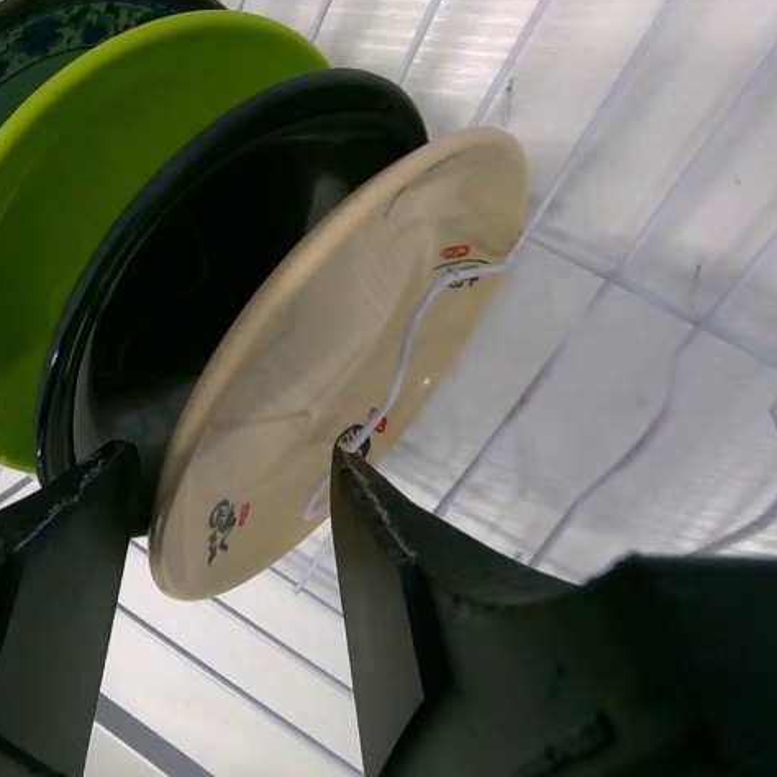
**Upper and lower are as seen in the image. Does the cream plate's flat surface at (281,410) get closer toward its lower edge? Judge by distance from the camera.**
No

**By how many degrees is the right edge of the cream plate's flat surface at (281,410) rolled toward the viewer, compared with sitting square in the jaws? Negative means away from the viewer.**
-46

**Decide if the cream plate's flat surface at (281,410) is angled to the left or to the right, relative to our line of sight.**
To the right

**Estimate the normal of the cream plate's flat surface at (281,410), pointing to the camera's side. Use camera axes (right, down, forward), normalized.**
(0.79, 0.55, -0.28)

